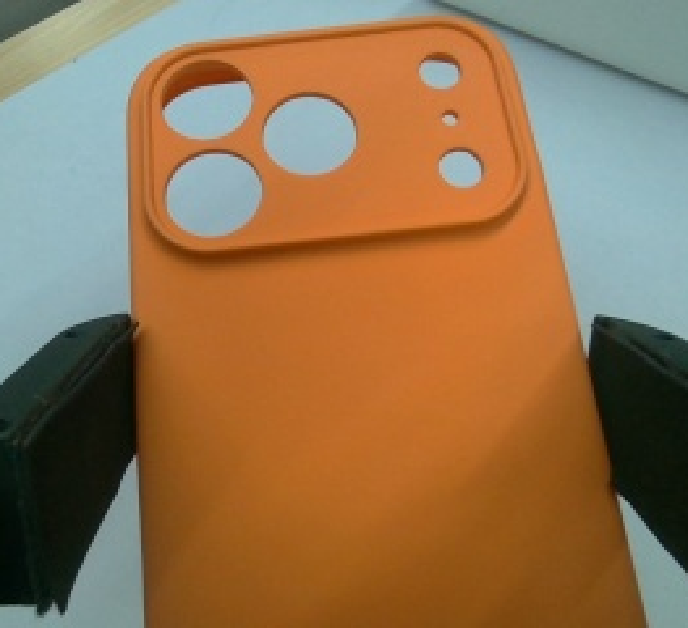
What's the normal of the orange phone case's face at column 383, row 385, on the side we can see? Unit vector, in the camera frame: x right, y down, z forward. (0.04, -0.21, -0.98)
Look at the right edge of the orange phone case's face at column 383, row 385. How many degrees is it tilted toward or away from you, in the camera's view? Away by 6 degrees.
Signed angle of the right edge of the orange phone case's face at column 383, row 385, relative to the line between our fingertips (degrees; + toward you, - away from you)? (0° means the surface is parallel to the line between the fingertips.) 2
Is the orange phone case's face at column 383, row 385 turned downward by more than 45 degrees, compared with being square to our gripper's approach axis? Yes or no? No.
